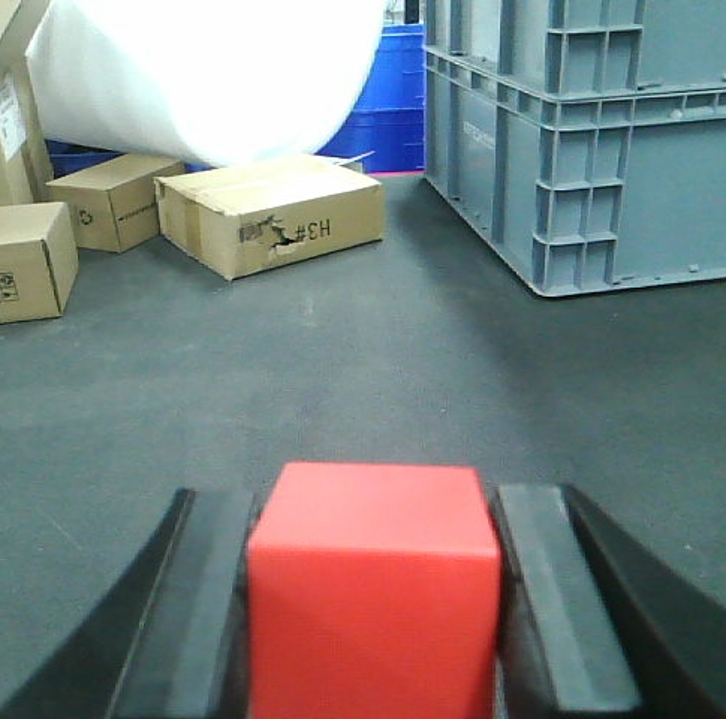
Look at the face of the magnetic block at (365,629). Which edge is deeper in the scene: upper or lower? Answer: The lower edge.
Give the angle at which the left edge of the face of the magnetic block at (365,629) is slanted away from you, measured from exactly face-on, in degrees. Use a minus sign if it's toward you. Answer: 1
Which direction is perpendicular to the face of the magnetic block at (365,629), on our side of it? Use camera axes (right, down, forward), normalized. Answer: x=-0.02, y=0.26, z=-0.96
